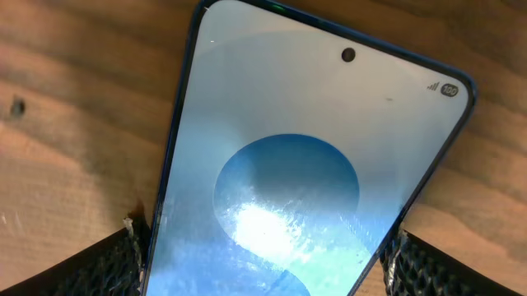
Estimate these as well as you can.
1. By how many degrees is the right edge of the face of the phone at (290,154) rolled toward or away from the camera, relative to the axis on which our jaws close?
2° away from the camera
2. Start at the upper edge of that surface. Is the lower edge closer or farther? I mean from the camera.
farther
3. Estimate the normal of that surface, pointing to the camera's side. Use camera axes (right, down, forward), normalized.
x=0.02, y=0.39, z=-0.92
